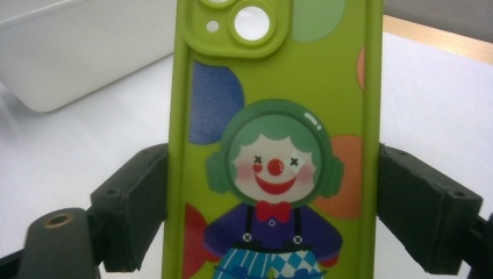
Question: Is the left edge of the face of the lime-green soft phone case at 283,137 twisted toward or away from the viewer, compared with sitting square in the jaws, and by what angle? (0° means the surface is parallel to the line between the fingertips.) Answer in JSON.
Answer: {"direction": "away", "degrees": 1}

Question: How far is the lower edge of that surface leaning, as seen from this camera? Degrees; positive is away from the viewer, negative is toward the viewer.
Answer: -3

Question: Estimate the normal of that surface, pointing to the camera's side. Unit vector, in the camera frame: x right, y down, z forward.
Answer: x=-0.01, y=-0.05, z=-1.00

